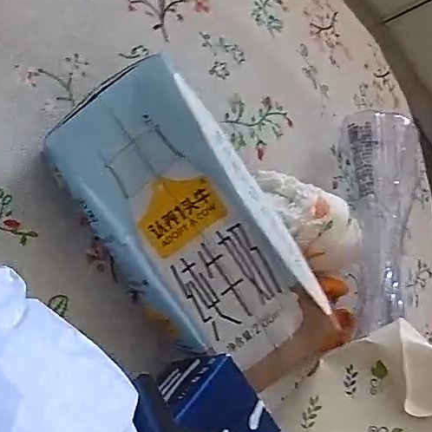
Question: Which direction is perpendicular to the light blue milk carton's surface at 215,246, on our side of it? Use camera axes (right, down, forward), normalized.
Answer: [0.24, 0.17, -0.96]

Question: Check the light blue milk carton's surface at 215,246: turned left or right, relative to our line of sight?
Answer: right

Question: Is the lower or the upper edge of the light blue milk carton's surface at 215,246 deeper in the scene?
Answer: lower

